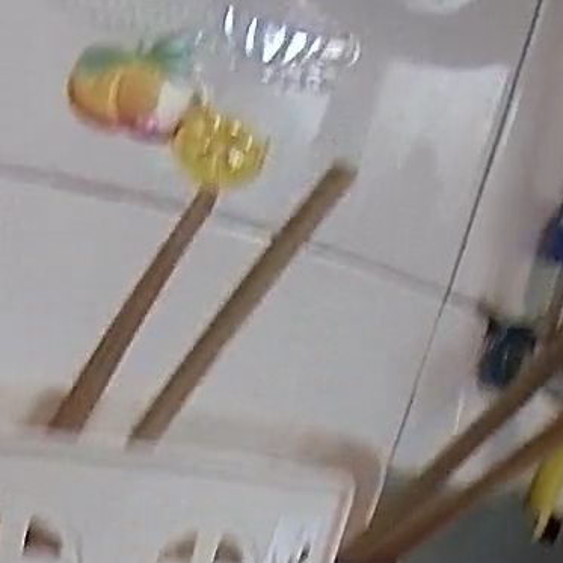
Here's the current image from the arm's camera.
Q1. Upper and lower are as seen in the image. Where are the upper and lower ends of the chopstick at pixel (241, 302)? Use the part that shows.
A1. (349, 164) and (138, 446)

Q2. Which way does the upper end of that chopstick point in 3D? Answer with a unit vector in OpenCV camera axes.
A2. x=0.58, y=-0.81, z=0.04

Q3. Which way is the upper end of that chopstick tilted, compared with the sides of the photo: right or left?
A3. right

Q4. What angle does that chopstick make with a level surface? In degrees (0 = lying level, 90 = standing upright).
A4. 71°

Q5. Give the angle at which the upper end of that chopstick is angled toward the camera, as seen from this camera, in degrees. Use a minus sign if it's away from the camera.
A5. 0

